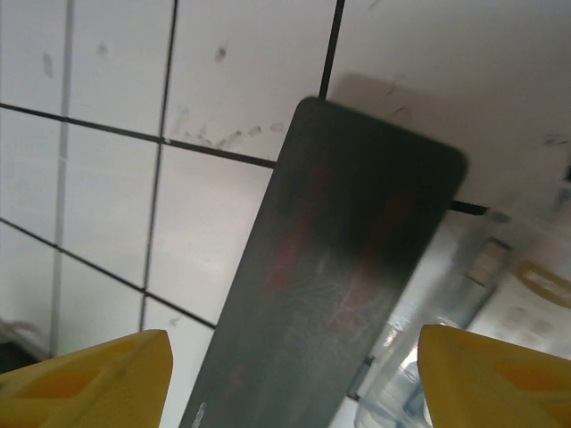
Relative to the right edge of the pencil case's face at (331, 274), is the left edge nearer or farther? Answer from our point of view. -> Farther.
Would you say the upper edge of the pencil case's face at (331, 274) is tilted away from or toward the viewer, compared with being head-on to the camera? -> Toward.
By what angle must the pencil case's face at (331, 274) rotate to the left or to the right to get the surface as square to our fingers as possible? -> Turn it 28 degrees right.
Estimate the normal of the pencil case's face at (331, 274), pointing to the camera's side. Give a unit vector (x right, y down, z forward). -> x=-0.45, y=0.11, z=-0.89
